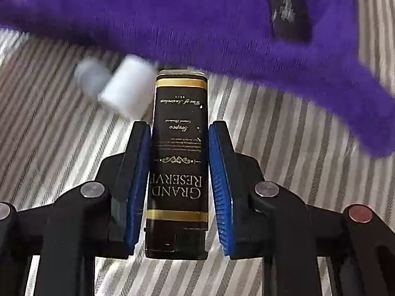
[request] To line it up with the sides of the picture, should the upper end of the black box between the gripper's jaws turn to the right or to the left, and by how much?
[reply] Turn it 2 deg to the left.
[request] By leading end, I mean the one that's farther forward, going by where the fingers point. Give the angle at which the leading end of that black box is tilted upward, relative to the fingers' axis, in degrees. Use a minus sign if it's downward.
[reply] 39
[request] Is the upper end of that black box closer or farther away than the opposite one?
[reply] Farther away.
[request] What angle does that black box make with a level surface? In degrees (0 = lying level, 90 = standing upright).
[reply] 2 deg.
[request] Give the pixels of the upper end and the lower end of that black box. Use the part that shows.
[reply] (182, 70) and (175, 260)
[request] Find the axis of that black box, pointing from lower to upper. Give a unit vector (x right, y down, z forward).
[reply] (0.01, -0.95, 0.31)
